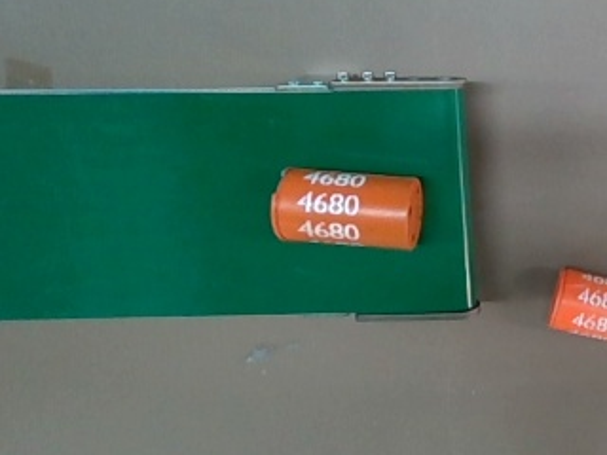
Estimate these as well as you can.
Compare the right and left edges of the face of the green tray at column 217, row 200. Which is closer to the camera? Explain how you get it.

Normal (right, down, forward): [-0.29, 0.30, -0.91]
Result: right

